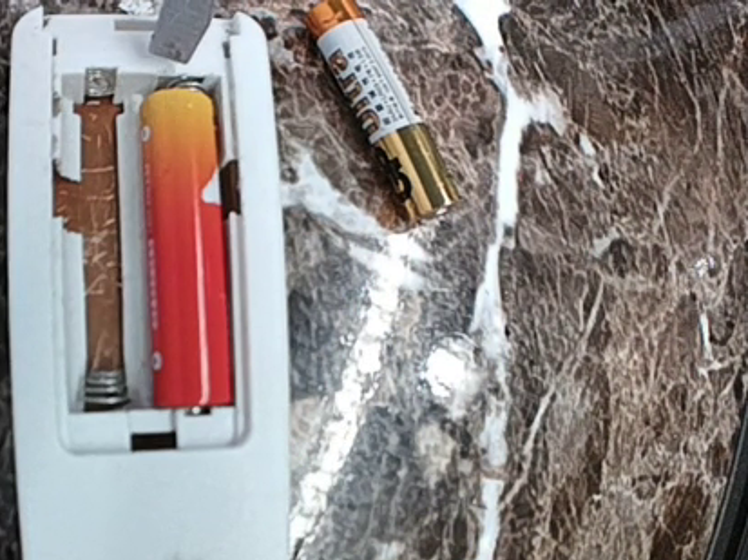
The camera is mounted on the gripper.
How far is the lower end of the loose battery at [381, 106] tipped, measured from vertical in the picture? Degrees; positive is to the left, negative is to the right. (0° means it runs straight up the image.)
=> -29
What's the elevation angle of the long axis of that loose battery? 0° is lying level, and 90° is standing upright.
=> 0°.
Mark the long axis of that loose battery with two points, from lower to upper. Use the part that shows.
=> [436, 214] and [319, 2]
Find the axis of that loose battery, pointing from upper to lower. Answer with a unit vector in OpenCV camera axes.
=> x=0.41, y=0.91, z=0.02
